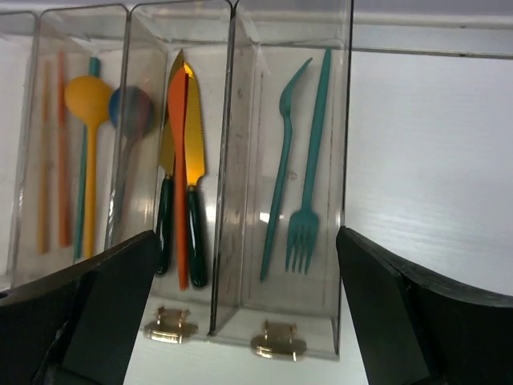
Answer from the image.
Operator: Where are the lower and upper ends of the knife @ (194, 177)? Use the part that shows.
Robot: (196, 287) and (192, 63)
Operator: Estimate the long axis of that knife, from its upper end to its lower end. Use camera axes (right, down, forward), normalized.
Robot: x=0.04, y=0.99, z=-0.11
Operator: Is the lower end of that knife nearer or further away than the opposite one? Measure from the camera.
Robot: nearer
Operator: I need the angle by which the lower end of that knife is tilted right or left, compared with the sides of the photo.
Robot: right by 1°
